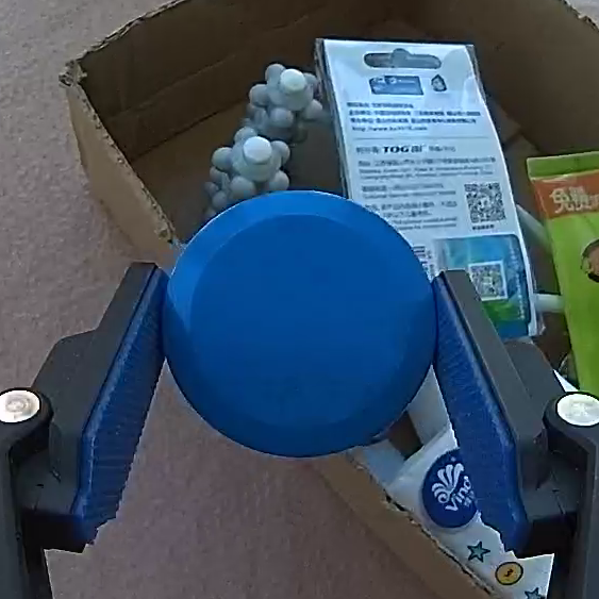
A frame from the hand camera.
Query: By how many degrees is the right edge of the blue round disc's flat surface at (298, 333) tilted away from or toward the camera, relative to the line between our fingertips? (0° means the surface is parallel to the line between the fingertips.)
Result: Away from the camera by 2°.
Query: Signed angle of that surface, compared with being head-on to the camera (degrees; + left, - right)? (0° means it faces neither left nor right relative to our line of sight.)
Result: -2
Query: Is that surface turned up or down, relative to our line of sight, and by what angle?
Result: Up by 3°.
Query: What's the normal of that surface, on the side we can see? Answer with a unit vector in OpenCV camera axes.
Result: x=0.04, y=-0.10, z=-0.99
